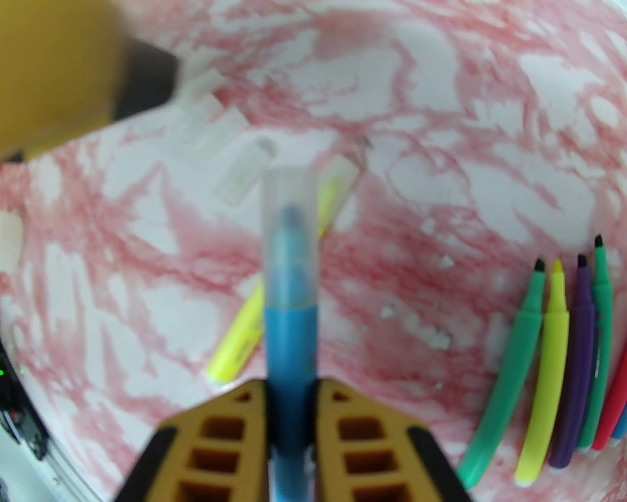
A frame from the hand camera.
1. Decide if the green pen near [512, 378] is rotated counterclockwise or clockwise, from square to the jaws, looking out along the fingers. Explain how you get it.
Ends: upper [540, 259]; lower [461, 487]
Axis, lower to upper (right, down, forward): x=0.27, y=-0.96, z=0.10
Fingers: x=-0.05, y=-0.50, z=0.87
Result: CW
